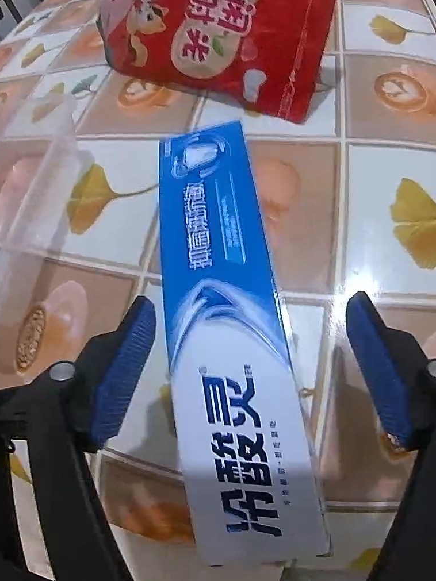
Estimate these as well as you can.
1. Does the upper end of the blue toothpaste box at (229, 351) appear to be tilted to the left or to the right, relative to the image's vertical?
left
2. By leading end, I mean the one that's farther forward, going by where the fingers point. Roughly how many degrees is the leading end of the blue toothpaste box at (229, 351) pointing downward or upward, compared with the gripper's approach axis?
up by 43 degrees
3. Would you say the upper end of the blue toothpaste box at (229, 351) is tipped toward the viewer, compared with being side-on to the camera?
no
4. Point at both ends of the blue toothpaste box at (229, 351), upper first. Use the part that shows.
(193, 127) and (277, 566)
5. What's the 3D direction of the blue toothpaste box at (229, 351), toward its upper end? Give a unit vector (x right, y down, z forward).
[-0.15, -0.92, 0.35]
